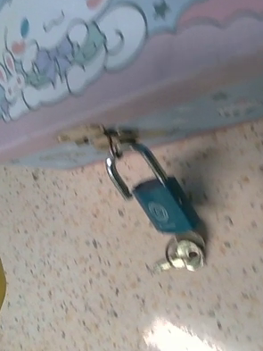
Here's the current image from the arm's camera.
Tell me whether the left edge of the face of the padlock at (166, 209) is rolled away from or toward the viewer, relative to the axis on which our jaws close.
away
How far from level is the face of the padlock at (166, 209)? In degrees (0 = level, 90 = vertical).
25 degrees
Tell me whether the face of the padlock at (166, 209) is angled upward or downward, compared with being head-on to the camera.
down
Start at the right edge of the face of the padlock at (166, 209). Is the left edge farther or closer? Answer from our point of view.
farther
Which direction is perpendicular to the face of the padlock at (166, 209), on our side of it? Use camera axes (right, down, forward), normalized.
(-0.49, 0.36, -0.80)
